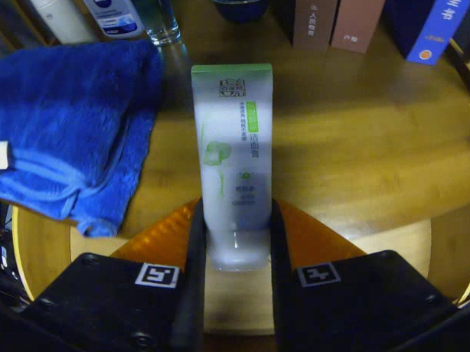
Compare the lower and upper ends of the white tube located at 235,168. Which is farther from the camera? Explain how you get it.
Ends: upper 231,64; lower 241,270
Axis, lower to upper (right, down, forward): [-0.04, -0.95, -0.31]
Result: The lower end
